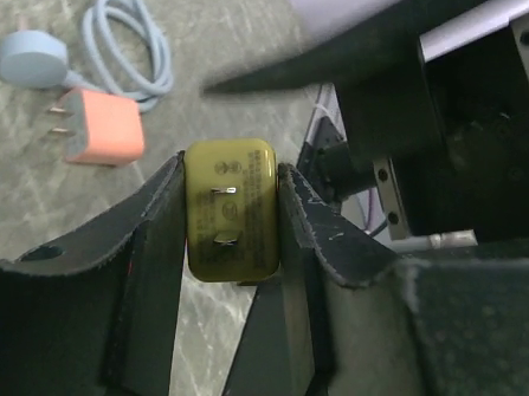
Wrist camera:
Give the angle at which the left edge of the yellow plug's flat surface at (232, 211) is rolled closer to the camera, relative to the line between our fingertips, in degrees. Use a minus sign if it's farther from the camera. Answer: 1
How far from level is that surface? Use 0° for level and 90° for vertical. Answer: 57°
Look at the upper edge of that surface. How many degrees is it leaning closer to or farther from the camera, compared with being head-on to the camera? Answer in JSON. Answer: {"direction": "none", "degrees": 0}
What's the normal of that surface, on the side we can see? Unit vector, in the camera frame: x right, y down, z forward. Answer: (0.03, -0.02, -1.00)
